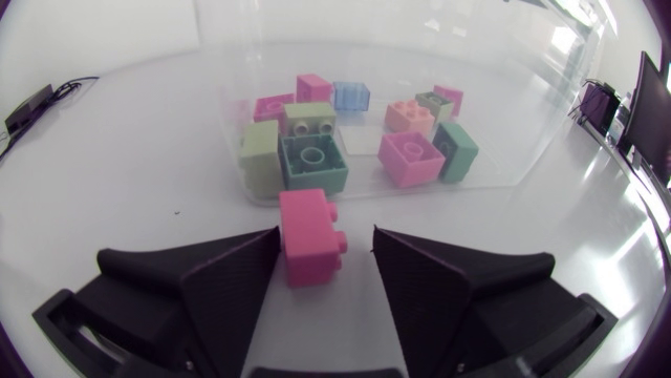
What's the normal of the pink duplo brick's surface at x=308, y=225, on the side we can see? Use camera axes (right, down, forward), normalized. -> [0.13, -0.64, -0.76]
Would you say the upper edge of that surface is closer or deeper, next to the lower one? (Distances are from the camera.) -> Deeper.
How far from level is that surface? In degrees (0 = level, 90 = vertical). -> 5°.
